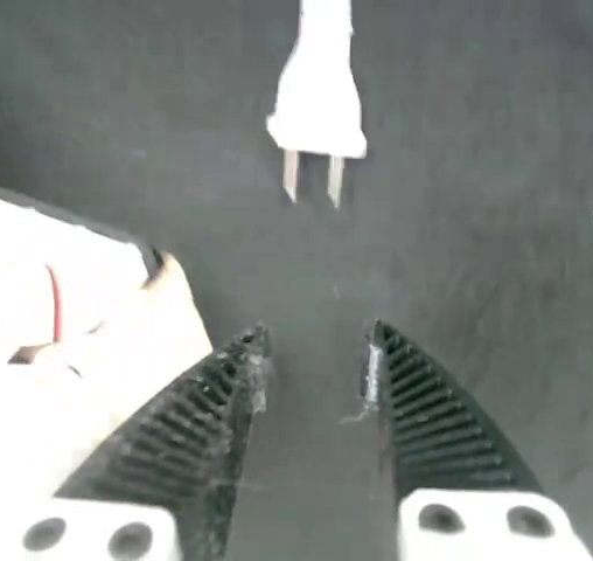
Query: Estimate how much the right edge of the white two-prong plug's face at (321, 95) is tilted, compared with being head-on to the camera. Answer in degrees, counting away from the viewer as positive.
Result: 2
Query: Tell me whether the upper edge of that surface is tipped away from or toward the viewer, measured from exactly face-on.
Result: Toward
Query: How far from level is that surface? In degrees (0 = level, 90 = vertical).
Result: 1 deg
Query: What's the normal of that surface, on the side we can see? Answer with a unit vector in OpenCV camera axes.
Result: [0.00, 0.46, -0.89]
